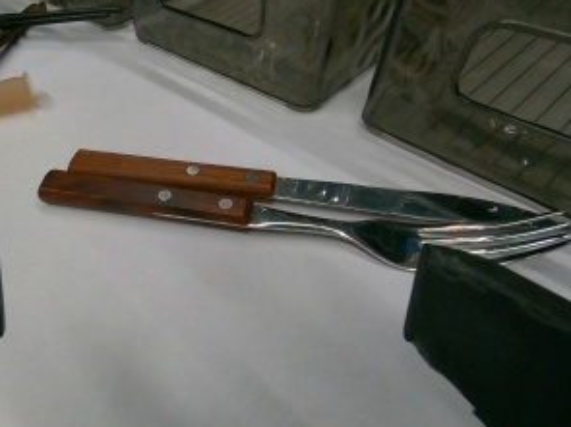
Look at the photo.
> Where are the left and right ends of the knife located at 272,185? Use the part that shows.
69,157 and 532,222
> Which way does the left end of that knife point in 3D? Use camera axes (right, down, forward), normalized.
x=-0.99, y=-0.16, z=-0.05
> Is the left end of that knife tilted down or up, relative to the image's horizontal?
Up
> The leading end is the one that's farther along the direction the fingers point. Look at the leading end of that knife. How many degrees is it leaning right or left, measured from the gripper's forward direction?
Left by 74 degrees
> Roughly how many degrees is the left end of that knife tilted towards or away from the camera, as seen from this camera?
Towards by 1 degree
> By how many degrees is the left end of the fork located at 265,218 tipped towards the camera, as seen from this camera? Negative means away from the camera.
0
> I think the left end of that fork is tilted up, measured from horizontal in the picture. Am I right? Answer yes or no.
Yes
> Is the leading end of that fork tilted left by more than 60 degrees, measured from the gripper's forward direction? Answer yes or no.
Yes
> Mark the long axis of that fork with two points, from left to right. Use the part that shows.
40,184 and 566,263
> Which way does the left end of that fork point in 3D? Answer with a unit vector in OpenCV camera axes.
x=-0.99, y=-0.15, z=-0.05
